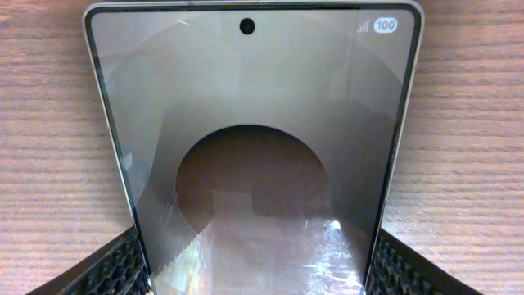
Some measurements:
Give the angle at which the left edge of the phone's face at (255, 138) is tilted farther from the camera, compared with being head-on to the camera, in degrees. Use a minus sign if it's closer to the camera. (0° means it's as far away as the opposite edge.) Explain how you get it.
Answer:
Normal (right, down, forward): x=-0.02, y=0.39, z=-0.92
Result: 3
